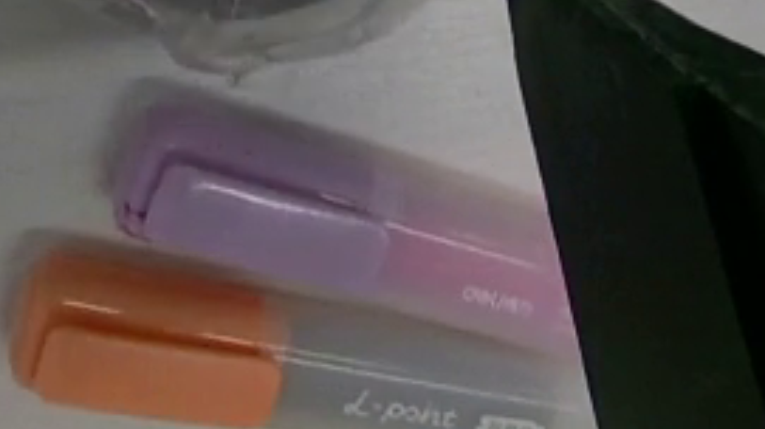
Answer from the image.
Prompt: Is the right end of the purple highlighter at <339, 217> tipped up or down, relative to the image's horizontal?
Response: down

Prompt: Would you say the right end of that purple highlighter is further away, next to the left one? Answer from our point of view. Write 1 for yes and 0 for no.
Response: 1

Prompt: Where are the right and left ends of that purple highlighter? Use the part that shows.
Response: <590, 294> and <104, 144>

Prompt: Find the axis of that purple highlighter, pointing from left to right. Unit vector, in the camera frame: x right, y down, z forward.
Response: x=0.88, y=0.25, z=0.41

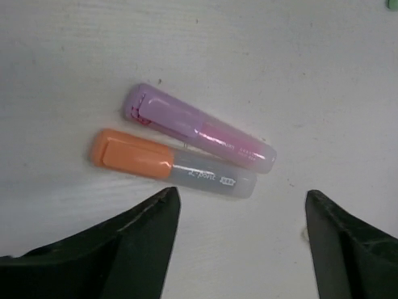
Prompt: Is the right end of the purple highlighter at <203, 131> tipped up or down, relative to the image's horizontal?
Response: down

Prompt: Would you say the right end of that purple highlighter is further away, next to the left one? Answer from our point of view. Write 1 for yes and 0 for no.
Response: 1

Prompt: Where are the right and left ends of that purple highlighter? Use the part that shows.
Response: <272, 165> and <128, 95>

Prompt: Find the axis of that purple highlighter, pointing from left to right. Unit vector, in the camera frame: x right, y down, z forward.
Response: x=0.78, y=0.34, z=0.52

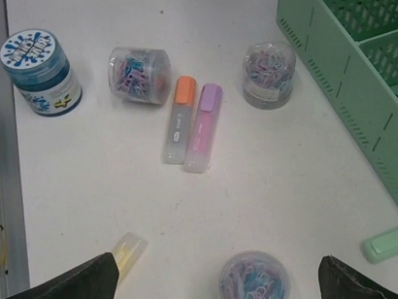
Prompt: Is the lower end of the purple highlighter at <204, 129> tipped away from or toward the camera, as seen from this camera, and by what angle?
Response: toward by 34 deg

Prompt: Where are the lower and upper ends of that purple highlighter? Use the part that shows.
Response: <194, 172> and <215, 84>

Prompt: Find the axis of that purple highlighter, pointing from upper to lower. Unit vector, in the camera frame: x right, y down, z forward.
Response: x=-0.21, y=0.84, z=-0.51

